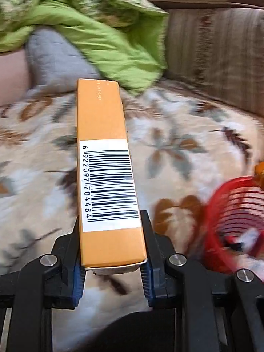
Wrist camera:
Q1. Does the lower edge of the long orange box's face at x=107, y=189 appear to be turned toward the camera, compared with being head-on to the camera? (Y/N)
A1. Y

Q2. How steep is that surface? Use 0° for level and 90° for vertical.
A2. 23 deg

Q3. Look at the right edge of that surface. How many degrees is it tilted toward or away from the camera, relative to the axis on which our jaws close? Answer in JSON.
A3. {"direction": "away", "degrees": 2}

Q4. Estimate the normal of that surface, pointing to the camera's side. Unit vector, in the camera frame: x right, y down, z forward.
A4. (0.12, -0.47, -0.88)

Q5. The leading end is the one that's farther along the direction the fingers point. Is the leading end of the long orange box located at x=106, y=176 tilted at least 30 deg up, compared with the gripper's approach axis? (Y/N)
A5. Y

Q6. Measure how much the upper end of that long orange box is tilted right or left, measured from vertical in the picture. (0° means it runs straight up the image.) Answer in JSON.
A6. {"direction": "left", "degrees": 5}

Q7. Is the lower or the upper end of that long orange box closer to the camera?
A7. lower

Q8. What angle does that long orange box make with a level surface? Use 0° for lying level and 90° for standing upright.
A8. 23 deg

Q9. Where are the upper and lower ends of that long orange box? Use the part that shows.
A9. x=98, y=78 and x=116, y=273

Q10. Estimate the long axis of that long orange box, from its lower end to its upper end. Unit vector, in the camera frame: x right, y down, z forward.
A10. (-0.14, -0.88, 0.45)

